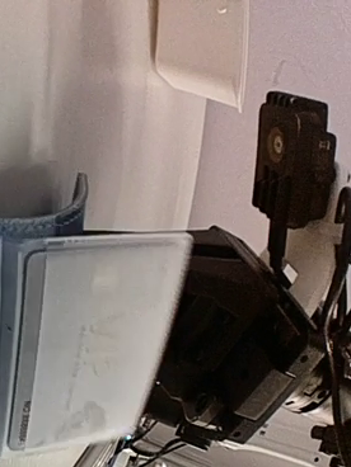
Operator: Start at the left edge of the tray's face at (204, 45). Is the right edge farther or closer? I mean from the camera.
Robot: Closer.
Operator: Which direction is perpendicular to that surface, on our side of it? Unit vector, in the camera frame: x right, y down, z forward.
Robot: [-0.27, 0.19, -0.94]
